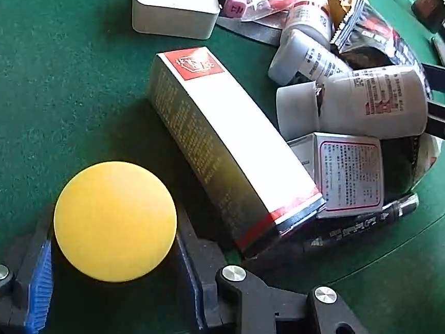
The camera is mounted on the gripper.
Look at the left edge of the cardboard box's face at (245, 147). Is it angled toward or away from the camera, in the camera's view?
Toward
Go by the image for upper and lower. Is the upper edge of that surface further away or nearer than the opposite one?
Further away
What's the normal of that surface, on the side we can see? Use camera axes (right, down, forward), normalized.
x=0.26, y=-0.50, z=-0.83
